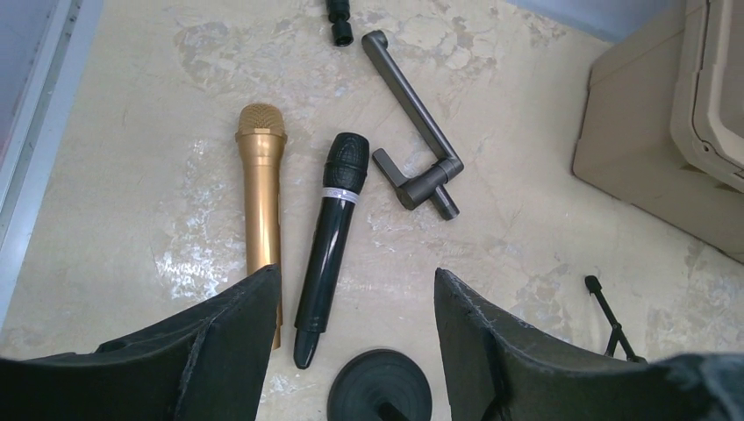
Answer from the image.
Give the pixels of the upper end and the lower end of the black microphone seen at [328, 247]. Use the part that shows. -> [353, 133] and [302, 368]
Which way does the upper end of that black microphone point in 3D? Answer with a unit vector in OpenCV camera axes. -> x=0.20, y=-0.97, z=0.14
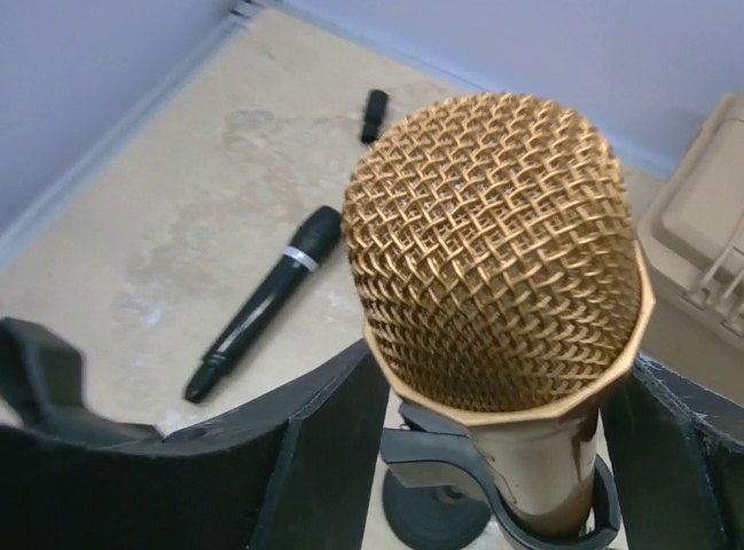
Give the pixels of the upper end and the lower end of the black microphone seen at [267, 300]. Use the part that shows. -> [338, 211] and [188, 401]
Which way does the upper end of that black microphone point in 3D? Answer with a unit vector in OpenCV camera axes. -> x=0.56, y=-0.80, z=0.23
